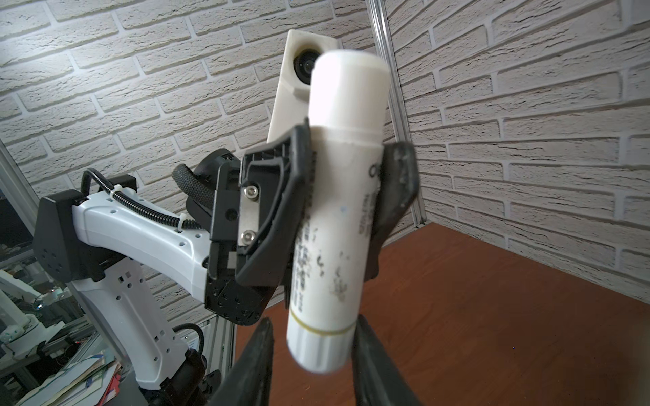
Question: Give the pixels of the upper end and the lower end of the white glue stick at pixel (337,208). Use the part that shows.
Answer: (356,50) and (316,372)

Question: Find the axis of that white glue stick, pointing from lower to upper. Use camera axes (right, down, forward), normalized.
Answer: [0.12, -0.97, -0.23]

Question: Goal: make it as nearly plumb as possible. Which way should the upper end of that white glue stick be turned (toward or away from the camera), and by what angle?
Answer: Turn it 3 deg toward the camera.

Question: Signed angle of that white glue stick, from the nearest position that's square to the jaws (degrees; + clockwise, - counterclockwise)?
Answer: 6

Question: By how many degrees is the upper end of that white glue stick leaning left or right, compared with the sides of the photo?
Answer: 7 deg right.

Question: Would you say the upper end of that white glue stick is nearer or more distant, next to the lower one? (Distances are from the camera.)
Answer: Nearer.

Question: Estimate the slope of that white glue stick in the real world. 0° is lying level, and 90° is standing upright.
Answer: 65 deg.

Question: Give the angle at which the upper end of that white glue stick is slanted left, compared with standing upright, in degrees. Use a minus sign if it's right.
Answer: -25

